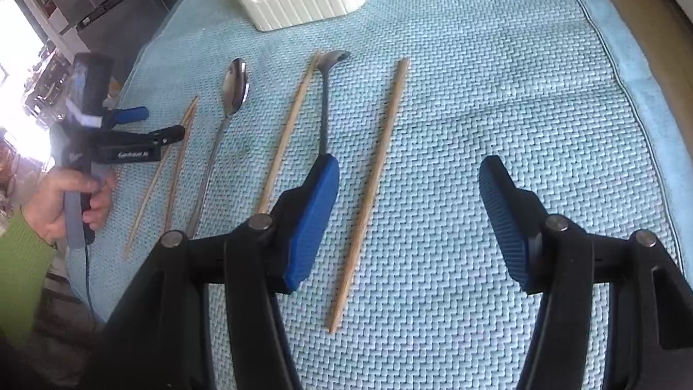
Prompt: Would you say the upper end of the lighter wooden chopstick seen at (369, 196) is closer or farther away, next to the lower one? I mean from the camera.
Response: Farther away.

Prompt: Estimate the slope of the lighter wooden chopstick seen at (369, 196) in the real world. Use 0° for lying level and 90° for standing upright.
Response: 1 degree.

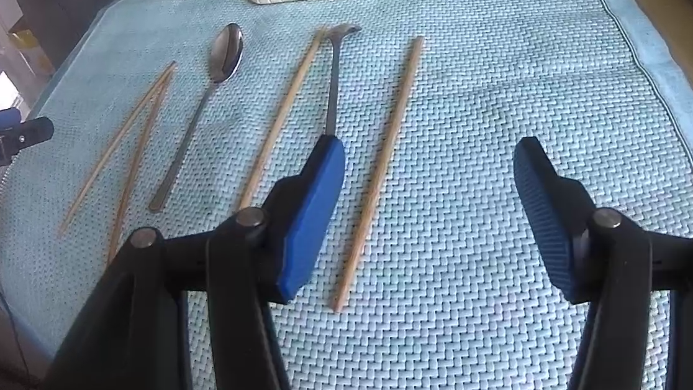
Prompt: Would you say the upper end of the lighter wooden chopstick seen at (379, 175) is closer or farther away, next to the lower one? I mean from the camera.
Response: Farther away.

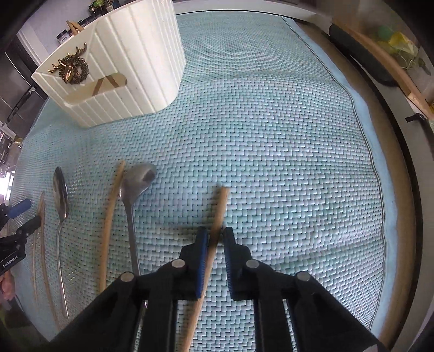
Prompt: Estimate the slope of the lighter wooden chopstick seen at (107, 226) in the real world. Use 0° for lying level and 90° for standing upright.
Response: 0 degrees.

